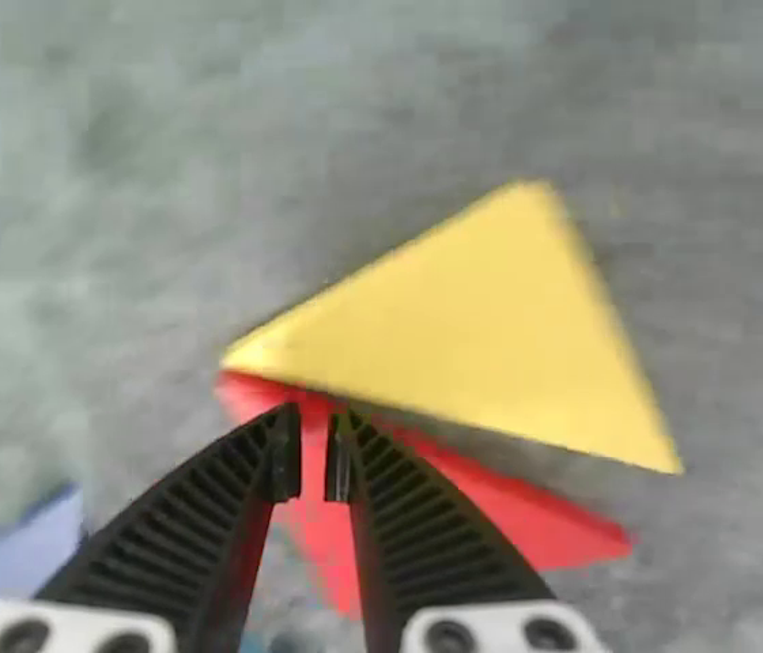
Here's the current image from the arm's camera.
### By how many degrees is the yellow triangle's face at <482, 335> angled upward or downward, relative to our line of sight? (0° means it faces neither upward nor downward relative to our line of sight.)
Down by 22 degrees

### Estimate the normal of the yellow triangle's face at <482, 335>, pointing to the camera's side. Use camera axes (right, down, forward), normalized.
[0.05, 0.36, -0.93]

